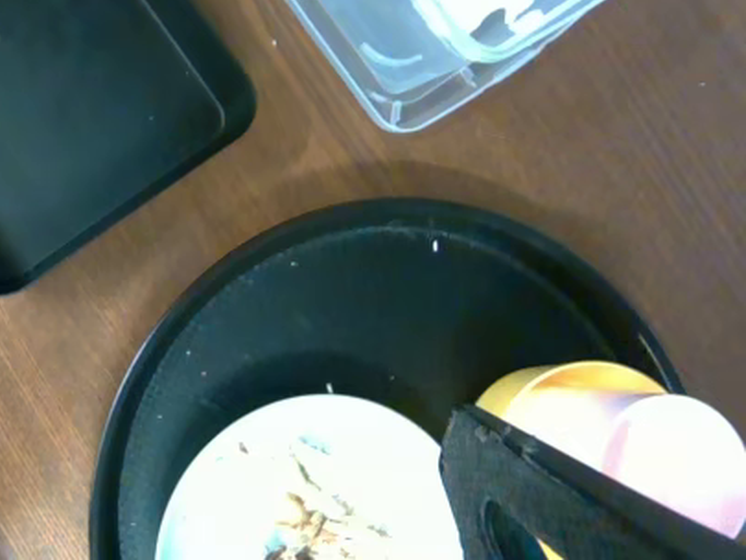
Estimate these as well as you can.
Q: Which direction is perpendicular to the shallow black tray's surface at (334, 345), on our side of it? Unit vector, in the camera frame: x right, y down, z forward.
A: x=0.41, y=0.02, z=-0.91
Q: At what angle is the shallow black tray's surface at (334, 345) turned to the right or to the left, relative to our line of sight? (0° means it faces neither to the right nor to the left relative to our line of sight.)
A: Right by 21 deg.
